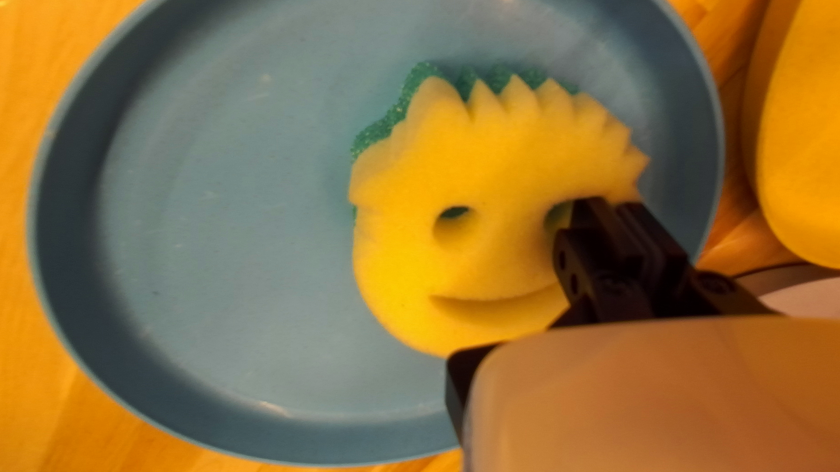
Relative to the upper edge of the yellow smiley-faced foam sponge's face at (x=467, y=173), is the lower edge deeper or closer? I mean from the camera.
Deeper.
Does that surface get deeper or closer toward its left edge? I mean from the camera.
Closer.
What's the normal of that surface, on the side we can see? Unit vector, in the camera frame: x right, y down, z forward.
[0.16, 0.52, -0.84]
